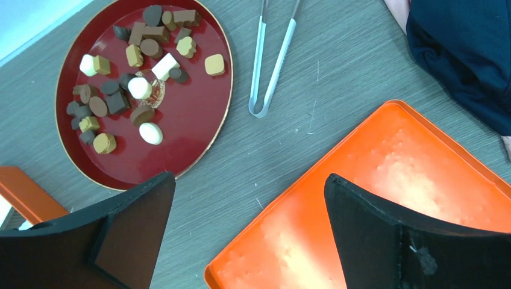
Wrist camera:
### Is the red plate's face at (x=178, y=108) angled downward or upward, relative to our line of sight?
Upward.

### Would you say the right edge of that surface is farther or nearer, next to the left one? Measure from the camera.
Nearer.

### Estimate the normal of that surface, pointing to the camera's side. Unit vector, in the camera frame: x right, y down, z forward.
x=-0.24, y=-0.11, z=-0.96

